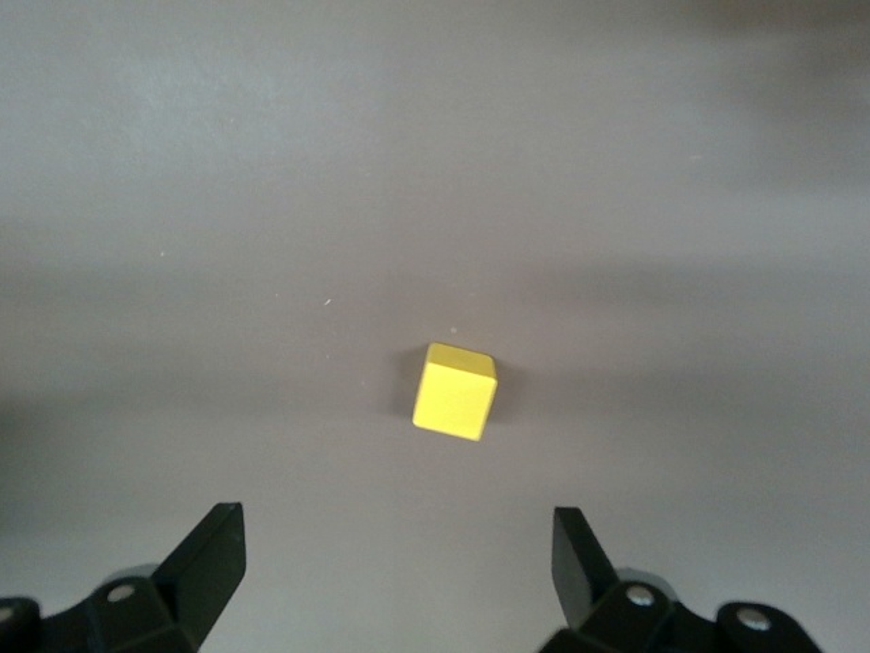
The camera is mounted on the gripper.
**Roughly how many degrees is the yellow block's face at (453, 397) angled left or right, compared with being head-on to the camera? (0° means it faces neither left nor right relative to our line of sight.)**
Left by 3°.

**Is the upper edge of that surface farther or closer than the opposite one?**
Closer.

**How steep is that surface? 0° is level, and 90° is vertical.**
2°.

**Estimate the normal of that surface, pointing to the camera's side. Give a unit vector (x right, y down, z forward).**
(-0.08, 0.25, -0.96)

